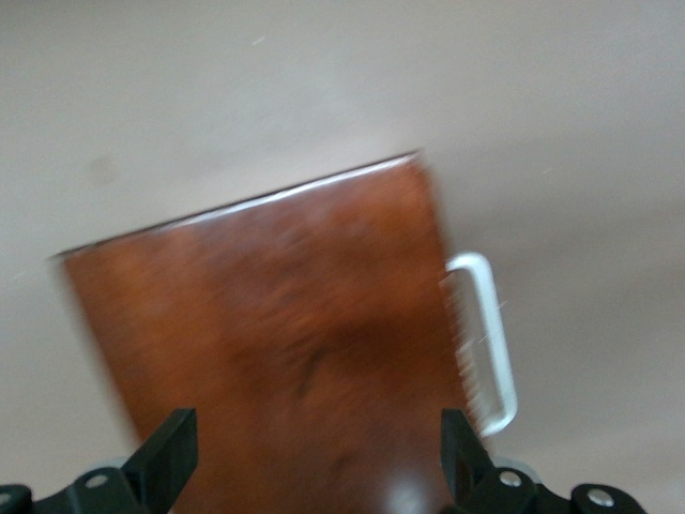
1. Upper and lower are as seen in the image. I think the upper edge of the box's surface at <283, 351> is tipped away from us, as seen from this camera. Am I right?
no
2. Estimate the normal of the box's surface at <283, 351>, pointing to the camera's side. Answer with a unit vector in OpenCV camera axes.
[0.01, 0.20, -0.98]
